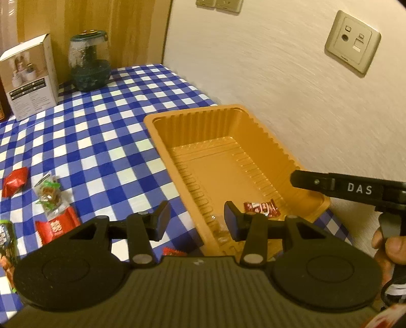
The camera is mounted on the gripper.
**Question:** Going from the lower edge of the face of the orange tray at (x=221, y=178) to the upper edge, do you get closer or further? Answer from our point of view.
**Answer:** Further.

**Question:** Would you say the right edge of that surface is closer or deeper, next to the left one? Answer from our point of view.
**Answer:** Deeper.

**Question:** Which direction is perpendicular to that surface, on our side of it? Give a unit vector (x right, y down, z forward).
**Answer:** [0.19, -0.66, -0.73]

